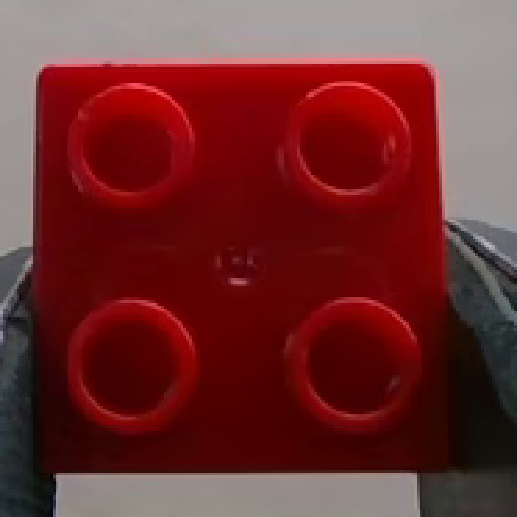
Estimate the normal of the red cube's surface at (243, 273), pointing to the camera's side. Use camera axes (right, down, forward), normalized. x=0.07, y=-0.02, z=-1.00
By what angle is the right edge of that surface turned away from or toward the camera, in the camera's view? 3 deg away.
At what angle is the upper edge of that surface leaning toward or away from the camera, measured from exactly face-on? 0 deg.
